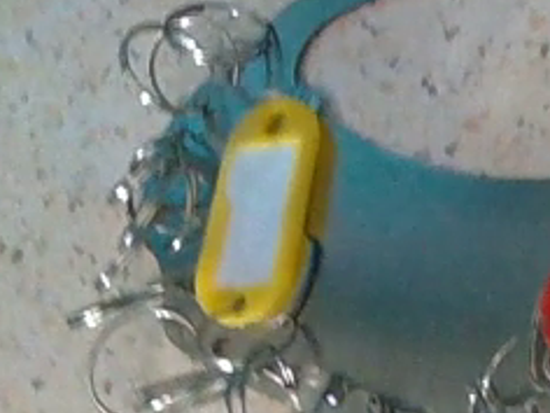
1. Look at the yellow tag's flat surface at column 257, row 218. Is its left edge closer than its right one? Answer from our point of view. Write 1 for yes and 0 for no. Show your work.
Normal (right, down, forward): [-0.53, -0.37, -0.76]
Result: 0
